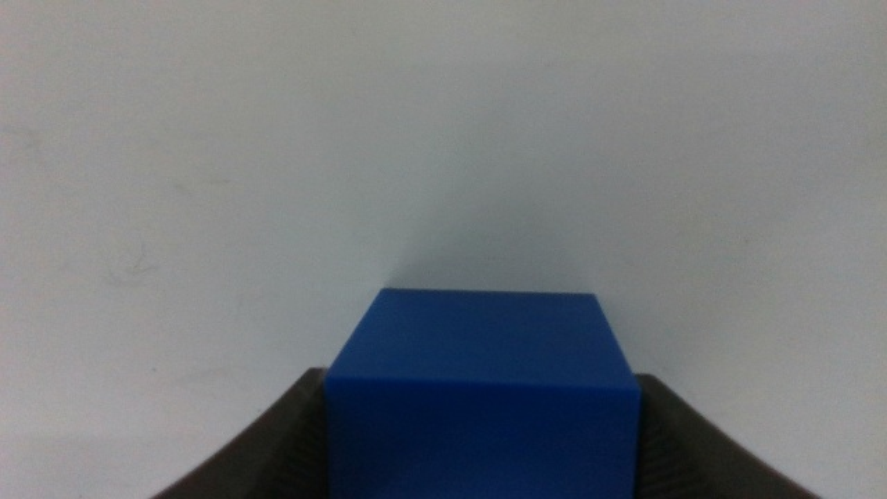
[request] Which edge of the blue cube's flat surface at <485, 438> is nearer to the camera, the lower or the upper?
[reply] The upper edge
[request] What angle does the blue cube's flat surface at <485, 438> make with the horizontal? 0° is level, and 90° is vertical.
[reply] 3 degrees
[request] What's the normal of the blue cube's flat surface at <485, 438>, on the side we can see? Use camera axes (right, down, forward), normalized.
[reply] x=-0.04, y=0.18, z=-0.98
